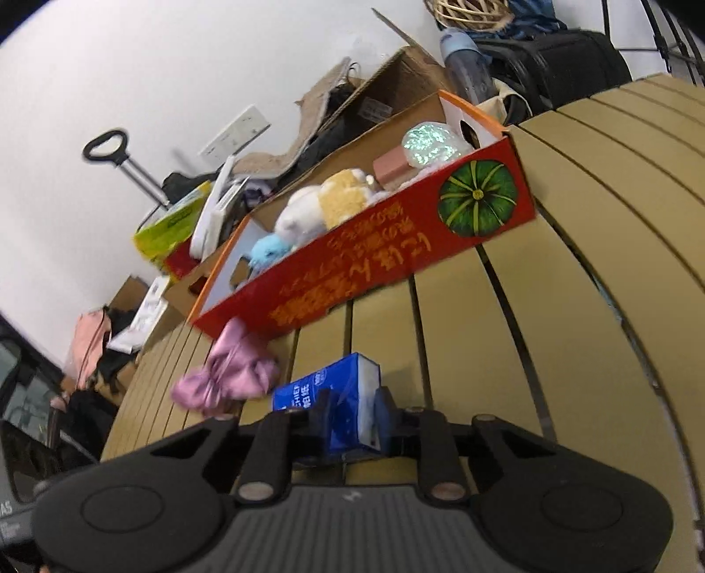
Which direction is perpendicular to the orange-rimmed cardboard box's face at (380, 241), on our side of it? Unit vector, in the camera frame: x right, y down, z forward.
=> x=-0.02, y=0.68, z=-0.74
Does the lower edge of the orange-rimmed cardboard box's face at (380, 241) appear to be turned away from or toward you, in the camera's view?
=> Away
